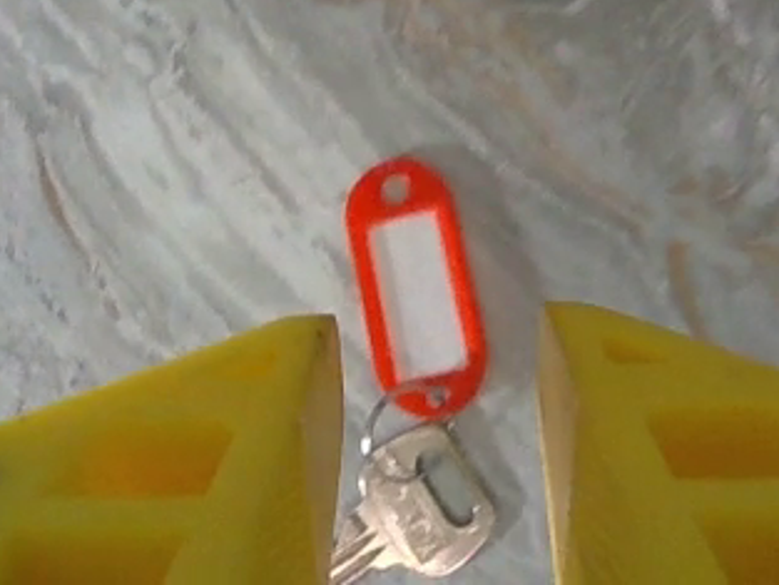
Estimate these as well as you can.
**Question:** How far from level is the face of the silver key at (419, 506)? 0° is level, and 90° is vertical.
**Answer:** 0 degrees

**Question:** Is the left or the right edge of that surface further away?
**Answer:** The left edge

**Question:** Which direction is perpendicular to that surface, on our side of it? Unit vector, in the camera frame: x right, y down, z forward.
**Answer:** x=-0.22, y=0.06, z=-0.97

